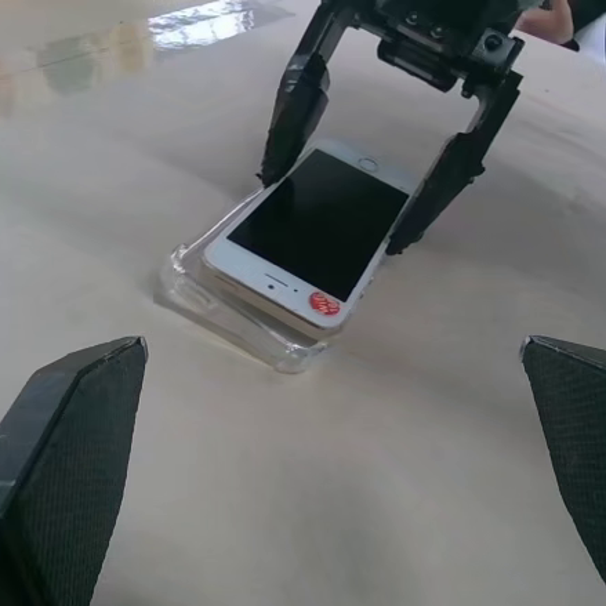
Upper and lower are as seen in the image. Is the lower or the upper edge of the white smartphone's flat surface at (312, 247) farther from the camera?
Upper.

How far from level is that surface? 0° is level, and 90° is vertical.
3°.

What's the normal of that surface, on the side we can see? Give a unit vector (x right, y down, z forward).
x=0.23, y=-0.69, z=-0.68

